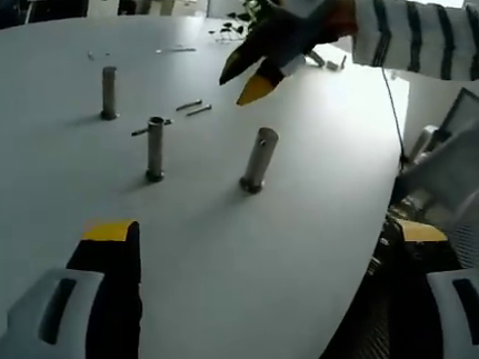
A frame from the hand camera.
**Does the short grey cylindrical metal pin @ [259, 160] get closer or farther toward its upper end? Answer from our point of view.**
closer

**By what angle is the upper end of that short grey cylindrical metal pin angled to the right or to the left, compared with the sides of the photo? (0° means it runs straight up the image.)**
19° right

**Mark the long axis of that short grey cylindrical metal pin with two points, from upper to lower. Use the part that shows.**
[270, 128] and [248, 191]

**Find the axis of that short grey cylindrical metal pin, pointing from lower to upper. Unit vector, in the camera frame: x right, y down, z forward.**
x=0.21, y=-0.71, z=-0.67

